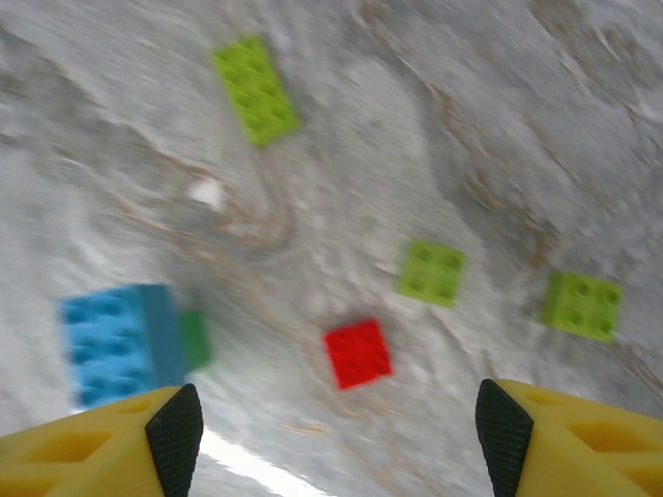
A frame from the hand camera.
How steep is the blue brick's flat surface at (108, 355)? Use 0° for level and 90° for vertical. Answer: 4 degrees
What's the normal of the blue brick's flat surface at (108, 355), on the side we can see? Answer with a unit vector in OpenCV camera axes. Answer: x=0.02, y=-0.12, z=-0.99
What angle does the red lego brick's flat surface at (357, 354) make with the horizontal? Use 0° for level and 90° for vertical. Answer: 2 degrees
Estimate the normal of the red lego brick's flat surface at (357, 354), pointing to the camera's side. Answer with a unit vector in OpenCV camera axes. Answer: x=-0.02, y=-0.12, z=-0.99
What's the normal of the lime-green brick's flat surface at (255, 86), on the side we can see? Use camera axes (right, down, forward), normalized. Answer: x=-0.07, y=-0.06, z=-1.00
